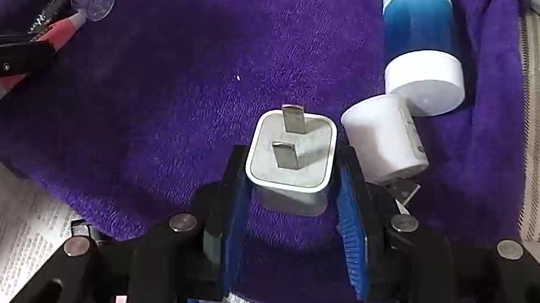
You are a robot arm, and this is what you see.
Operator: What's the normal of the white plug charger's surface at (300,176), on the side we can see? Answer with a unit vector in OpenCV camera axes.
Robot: (-0.10, -0.37, -0.92)
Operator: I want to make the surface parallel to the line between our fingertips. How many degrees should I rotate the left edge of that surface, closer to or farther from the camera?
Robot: turn it 3° closer to the camera
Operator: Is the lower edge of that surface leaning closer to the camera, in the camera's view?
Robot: yep
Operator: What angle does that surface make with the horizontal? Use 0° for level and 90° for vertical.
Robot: 5°
